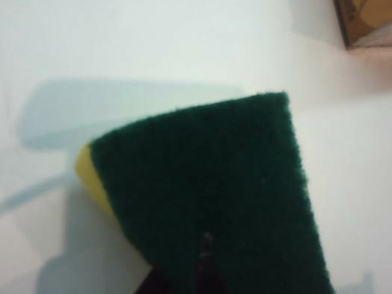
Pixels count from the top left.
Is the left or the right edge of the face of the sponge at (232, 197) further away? right
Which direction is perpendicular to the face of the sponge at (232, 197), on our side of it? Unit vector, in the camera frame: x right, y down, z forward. (0.20, -0.02, -0.98)
